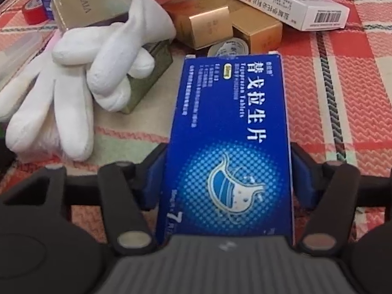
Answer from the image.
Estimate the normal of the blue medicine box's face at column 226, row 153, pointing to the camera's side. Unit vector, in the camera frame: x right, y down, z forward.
x=-0.19, y=-0.51, z=-0.84

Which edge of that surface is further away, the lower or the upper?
Upper.

